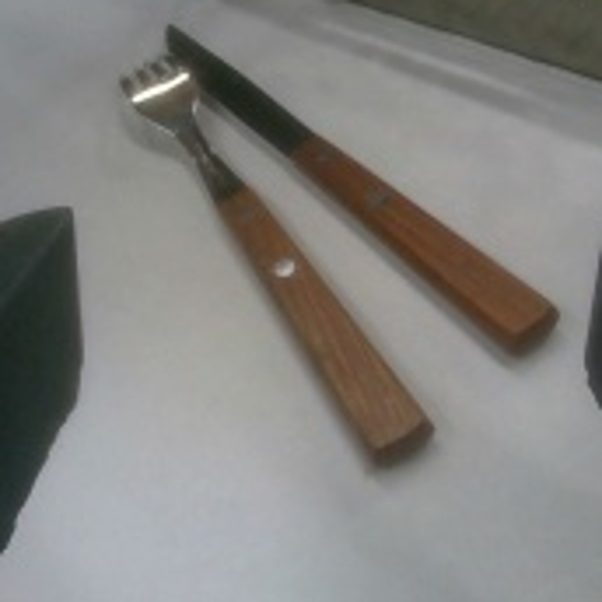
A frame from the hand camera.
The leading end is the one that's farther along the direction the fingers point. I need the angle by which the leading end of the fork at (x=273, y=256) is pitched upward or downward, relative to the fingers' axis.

22 deg up

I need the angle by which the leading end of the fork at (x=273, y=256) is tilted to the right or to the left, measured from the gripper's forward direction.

28 deg left

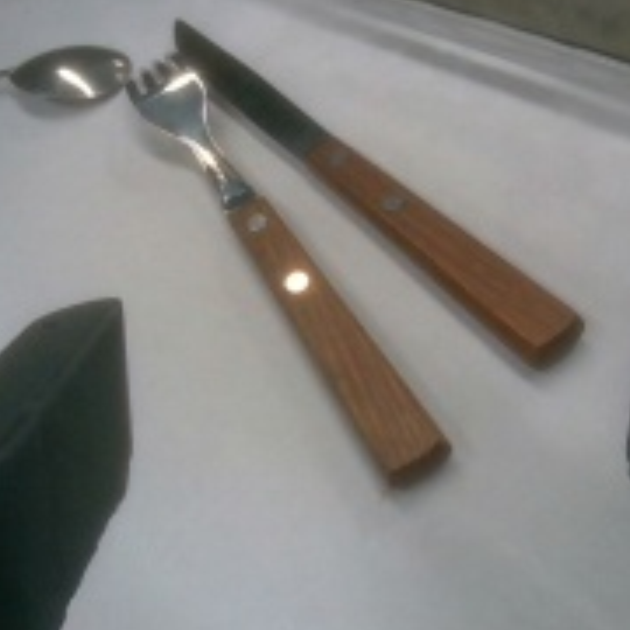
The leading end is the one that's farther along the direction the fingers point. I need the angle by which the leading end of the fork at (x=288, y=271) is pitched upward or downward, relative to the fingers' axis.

29 deg up

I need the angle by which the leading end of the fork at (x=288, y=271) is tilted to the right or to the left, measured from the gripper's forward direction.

30 deg left

